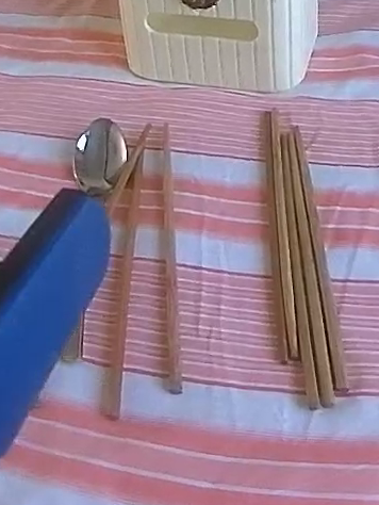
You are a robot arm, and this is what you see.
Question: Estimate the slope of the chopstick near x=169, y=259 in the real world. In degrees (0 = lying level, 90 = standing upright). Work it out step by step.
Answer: Ends: upper x=168, y=124; lower x=177, y=393
Axis, lower to upper (right, down, forward): (-0.03, -0.75, 0.66)
Up: (-0.12, -0.67, -0.74)
Result: 1 degree.

